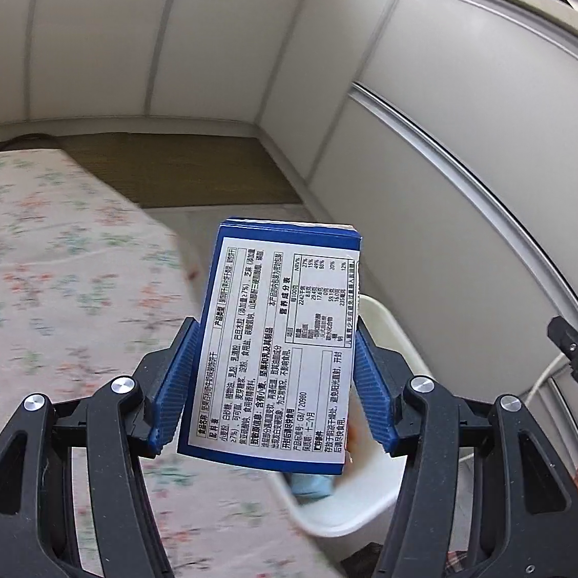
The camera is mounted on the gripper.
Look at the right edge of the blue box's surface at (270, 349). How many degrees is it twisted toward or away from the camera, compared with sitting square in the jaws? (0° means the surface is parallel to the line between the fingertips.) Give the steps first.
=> Normal (right, down, forward): (0.04, -0.30, -0.95)
Line between the fingertips: (1.00, 0.00, 0.06)
Result: Toward the camera by 1 degree
